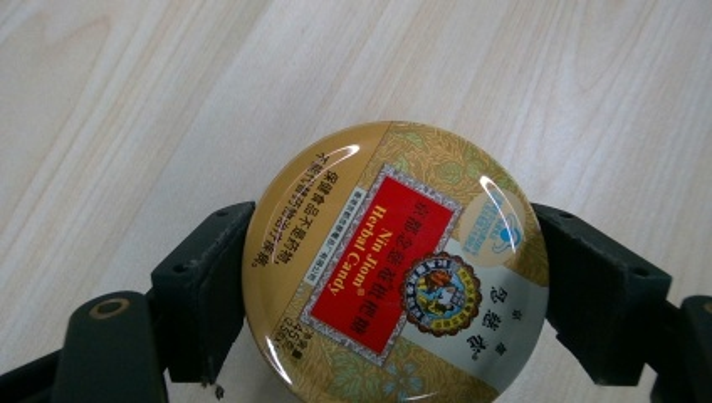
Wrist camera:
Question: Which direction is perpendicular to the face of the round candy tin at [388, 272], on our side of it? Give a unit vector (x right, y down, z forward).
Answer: (0.00, -0.11, -0.99)

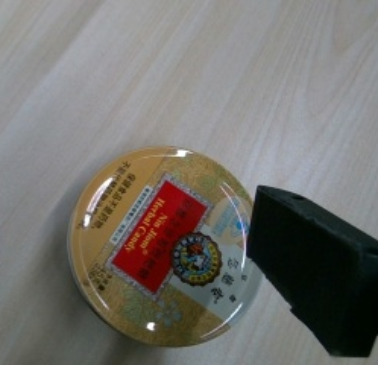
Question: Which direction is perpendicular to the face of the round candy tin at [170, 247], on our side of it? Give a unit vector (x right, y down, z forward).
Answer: (0.31, -0.26, -0.91)

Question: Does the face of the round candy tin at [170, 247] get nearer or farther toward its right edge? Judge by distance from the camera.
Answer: Farther

